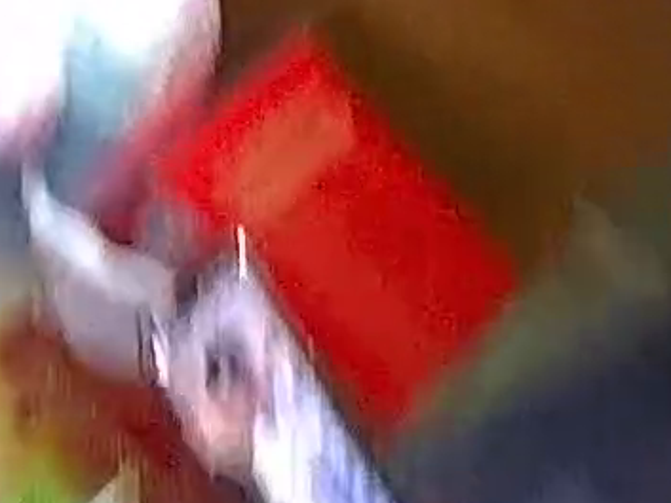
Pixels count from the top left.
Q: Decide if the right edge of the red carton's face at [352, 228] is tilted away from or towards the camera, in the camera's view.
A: Away.
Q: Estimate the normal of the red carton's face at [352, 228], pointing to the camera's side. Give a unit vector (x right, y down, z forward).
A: x=0.47, y=-0.44, z=-0.76
